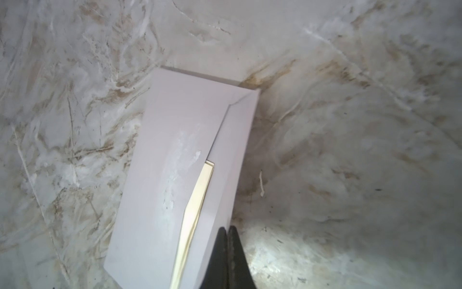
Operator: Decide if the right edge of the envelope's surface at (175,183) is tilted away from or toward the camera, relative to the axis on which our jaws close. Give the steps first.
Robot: Normal (right, down, forward): [-0.34, -0.06, -0.94]
Line between the fingertips: [1.00, 0.00, 0.03]
Result: Toward the camera
